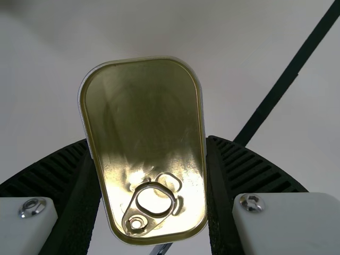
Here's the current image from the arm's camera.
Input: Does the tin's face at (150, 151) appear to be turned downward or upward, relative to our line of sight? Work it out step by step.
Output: Normal (right, down, forward): [0.09, 0.13, -0.99]
Result: down
